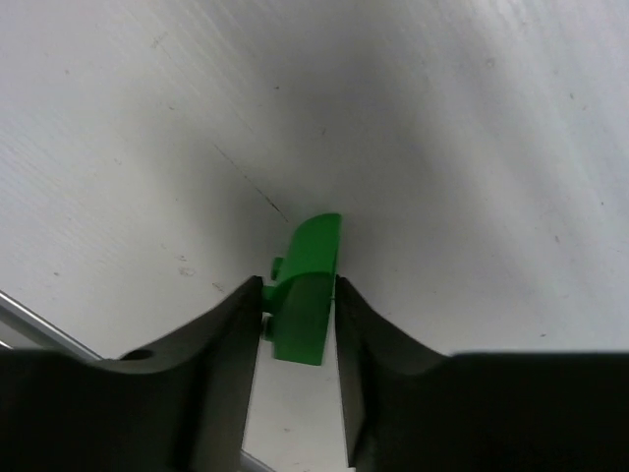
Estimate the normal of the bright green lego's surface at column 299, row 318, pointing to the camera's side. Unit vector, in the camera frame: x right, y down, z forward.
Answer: [-0.11, 0.46, -0.88]
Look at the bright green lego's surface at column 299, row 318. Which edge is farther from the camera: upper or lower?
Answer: lower
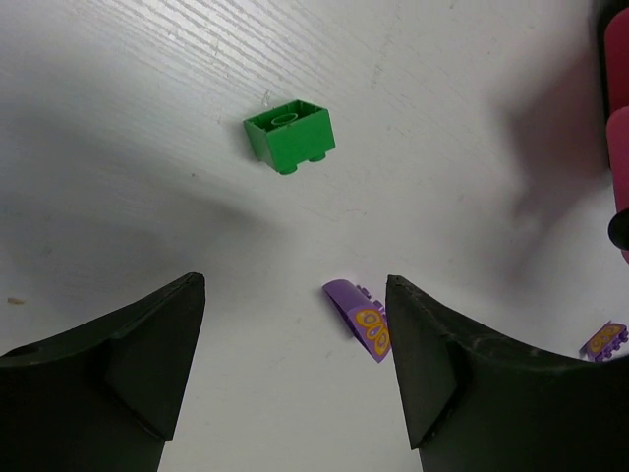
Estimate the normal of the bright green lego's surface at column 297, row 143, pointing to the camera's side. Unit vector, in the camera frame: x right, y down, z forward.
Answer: [0.44, 0.40, -0.80]
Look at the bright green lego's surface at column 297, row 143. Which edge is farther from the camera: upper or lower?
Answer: lower
